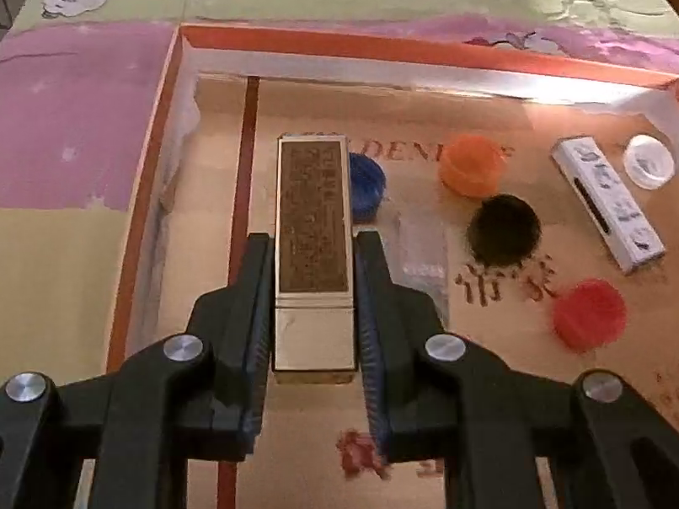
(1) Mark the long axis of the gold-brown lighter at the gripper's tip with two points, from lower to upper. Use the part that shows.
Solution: (x=318, y=383) and (x=316, y=134)
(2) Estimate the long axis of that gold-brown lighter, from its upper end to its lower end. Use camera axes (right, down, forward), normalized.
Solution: x=0.03, y=0.88, z=-0.48
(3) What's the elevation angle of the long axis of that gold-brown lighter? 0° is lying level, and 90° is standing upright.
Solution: 2 deg.
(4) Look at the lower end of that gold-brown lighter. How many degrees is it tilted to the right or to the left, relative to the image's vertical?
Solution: 0 deg.
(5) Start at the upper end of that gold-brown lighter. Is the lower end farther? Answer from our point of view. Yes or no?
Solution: No.
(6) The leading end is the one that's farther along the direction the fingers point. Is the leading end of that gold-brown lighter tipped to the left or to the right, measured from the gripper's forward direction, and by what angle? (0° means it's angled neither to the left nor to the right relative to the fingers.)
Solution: 0 deg.
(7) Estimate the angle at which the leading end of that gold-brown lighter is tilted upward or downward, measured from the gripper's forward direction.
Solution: 31 deg up.
